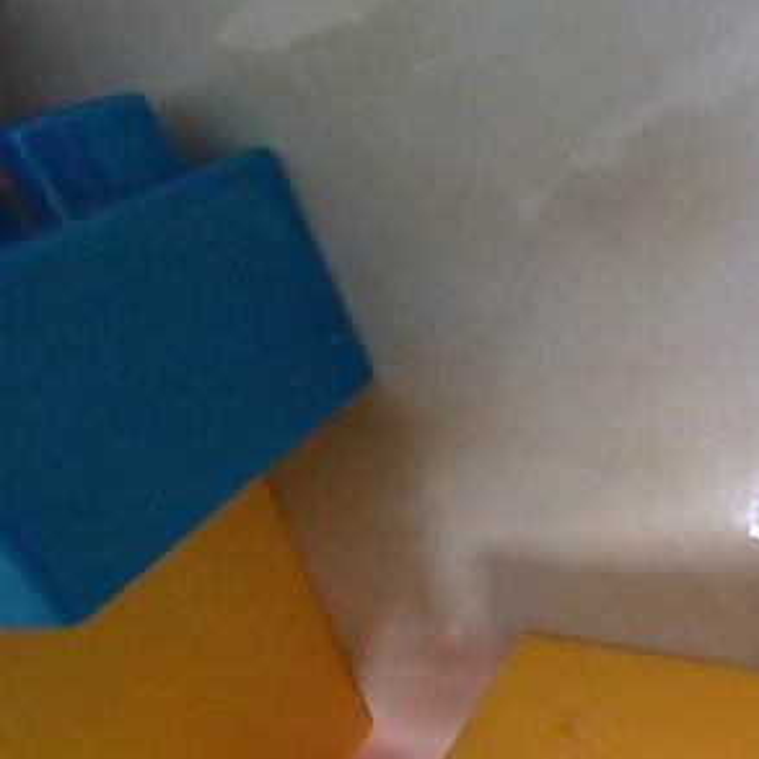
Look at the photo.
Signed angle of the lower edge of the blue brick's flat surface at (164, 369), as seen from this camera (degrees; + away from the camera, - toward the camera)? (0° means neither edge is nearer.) -4
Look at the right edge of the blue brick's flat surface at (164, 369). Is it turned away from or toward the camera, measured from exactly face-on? Away.
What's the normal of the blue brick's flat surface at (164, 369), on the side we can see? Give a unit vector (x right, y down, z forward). [0.78, -0.05, -0.62]
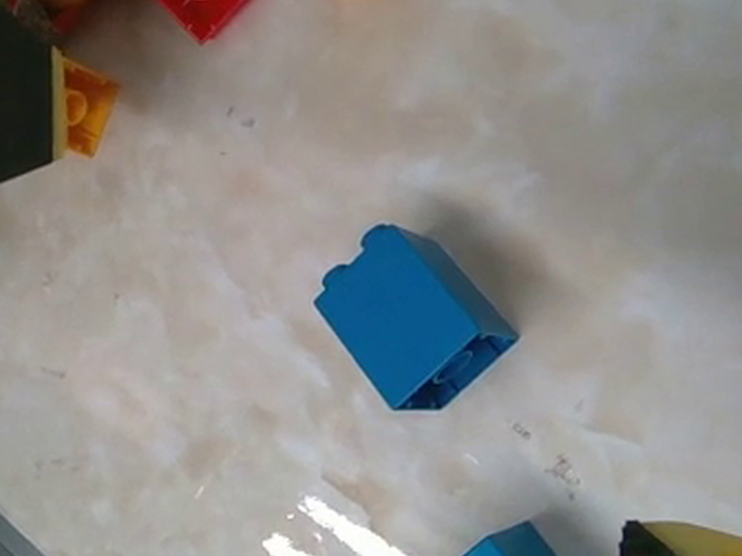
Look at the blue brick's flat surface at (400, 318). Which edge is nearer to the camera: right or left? Right.
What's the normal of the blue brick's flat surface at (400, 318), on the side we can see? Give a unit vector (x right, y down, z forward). [-0.44, -0.13, -0.89]
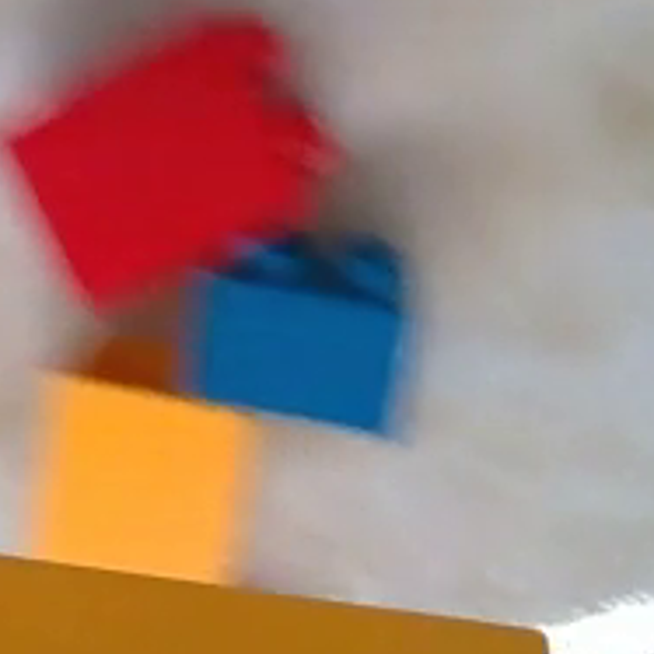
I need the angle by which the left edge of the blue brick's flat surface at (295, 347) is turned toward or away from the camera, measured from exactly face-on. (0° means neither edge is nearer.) 5° away.
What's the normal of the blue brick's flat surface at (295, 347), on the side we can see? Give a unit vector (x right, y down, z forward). [-0.06, 0.21, -0.98]
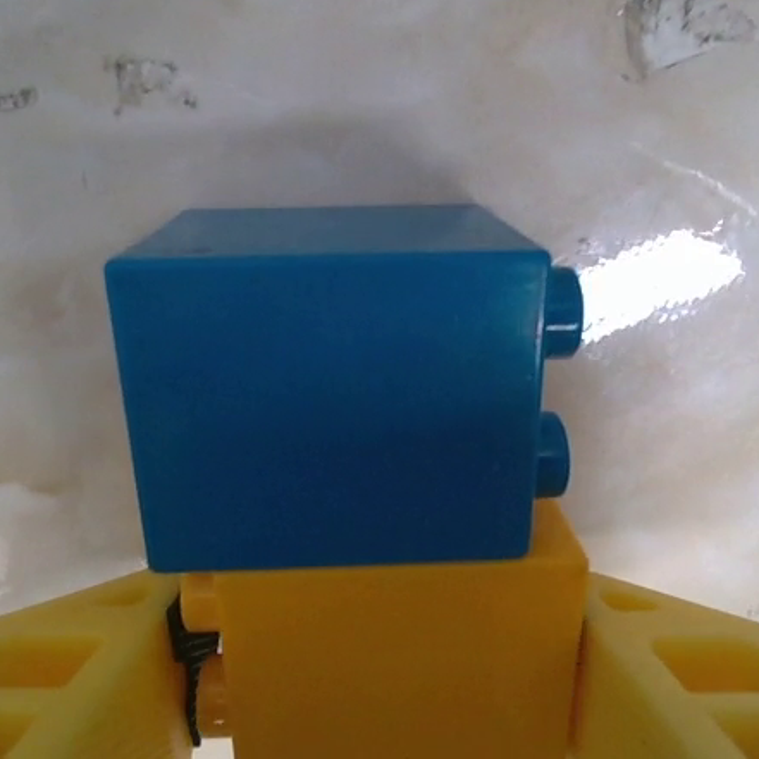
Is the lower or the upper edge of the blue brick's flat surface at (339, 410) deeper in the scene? Lower.
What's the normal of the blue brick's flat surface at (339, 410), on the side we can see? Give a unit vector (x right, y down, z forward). [0.06, 0.35, -0.93]
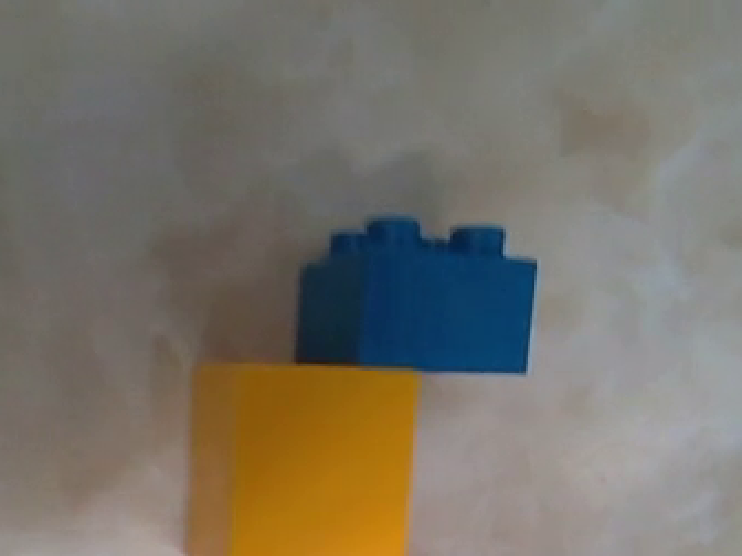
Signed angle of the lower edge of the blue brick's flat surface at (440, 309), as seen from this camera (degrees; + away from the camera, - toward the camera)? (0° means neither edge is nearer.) -2
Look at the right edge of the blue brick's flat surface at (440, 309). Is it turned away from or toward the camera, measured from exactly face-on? Away.
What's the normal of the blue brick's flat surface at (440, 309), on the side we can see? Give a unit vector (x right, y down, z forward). [0.40, -0.08, -0.91]
